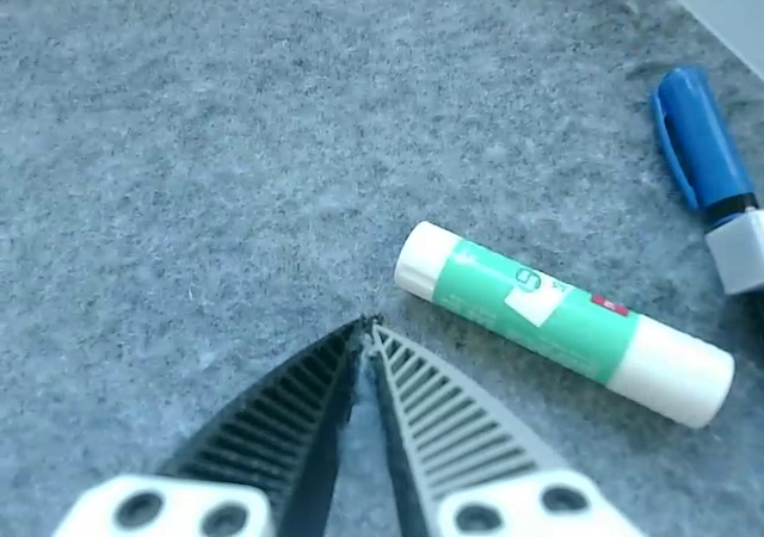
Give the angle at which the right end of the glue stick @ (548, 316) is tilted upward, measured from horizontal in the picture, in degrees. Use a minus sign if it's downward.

-27

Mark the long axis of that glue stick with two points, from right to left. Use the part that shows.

(722, 403) and (404, 244)

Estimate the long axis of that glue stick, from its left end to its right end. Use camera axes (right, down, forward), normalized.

[0.85, 0.44, -0.29]

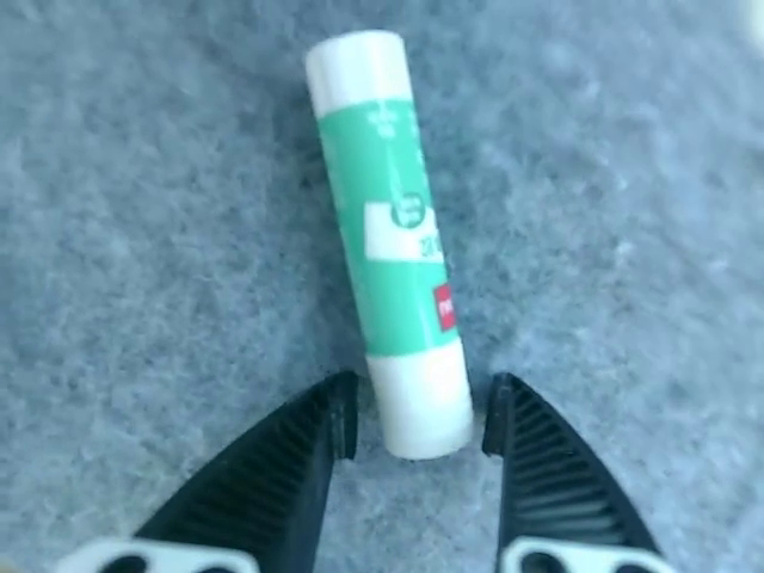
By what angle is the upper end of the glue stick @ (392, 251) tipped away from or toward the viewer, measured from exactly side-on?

Toward by 2 deg

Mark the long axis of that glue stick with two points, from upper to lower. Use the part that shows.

(346, 34) and (435, 457)

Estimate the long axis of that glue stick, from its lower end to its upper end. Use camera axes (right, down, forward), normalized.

[-0.21, -0.97, -0.09]

